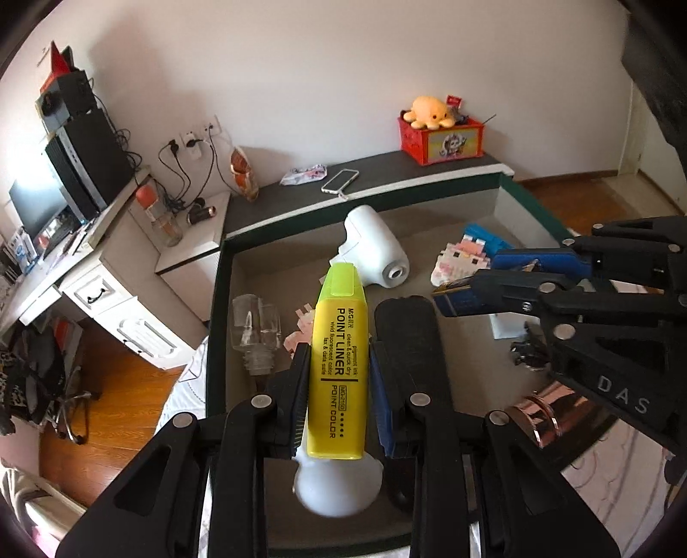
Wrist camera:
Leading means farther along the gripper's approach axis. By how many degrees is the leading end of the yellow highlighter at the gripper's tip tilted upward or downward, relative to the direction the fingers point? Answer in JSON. {"direction": "up", "degrees": 38}
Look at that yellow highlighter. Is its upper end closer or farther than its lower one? Farther
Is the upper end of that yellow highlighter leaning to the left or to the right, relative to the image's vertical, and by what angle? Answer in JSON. {"direction": "right", "degrees": 4}
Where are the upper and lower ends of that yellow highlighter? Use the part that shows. 346,262 and 333,460
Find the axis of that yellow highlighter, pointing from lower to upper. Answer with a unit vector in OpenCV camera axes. (0.05, -0.79, 0.61)
